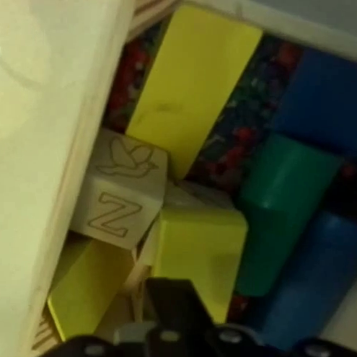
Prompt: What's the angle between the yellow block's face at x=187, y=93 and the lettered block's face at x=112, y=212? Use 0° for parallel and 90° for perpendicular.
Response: 10 degrees

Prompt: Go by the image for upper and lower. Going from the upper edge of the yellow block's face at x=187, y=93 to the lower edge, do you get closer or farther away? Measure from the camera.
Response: farther away

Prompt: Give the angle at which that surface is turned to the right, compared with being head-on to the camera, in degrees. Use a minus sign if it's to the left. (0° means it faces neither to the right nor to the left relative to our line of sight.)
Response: 6

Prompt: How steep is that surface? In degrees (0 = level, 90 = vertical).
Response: 6 degrees

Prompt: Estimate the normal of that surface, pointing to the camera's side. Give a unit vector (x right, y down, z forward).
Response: [0.09, 0.38, -0.92]

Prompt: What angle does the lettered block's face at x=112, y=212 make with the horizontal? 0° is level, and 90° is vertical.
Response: 16 degrees

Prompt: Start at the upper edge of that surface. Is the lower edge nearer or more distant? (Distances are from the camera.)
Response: more distant

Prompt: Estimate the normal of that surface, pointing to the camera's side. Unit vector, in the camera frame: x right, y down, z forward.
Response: [0.00, 0.53, -0.85]

